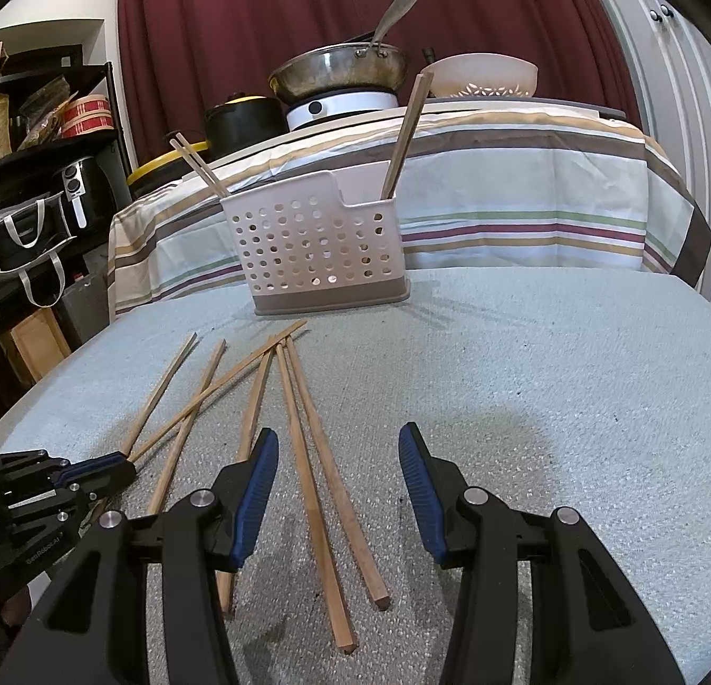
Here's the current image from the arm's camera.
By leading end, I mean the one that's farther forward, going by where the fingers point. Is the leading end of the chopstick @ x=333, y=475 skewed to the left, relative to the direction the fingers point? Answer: yes
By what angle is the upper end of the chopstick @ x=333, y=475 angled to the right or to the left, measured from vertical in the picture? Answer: 20° to the left
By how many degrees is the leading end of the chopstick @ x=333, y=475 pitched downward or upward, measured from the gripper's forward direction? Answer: 13° upward
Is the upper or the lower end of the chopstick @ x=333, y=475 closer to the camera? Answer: the lower end
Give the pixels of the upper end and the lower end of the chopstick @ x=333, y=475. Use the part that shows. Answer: x=287, y=337 and x=384, y=609
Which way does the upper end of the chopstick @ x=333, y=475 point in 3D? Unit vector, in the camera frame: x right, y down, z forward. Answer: (-0.31, -0.42, 0.85)
